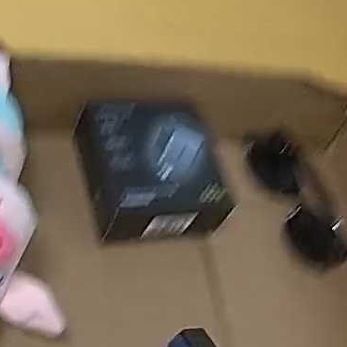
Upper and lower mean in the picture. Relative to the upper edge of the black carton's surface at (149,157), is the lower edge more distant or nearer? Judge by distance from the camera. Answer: nearer
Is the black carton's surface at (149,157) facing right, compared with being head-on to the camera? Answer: yep
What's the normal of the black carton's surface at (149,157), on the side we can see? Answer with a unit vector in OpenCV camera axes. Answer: x=0.37, y=-0.54, z=-0.76
